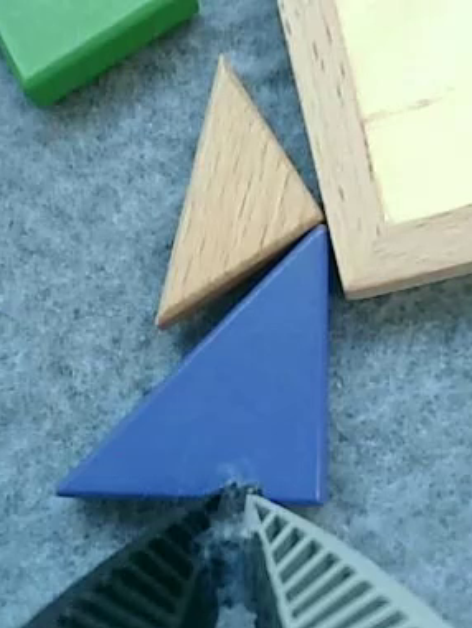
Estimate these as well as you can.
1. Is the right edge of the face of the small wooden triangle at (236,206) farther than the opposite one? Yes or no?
No
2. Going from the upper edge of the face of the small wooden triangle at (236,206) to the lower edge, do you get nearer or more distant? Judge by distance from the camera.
Nearer
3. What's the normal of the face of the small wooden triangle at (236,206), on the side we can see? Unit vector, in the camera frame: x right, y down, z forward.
(-0.20, -0.17, -0.97)
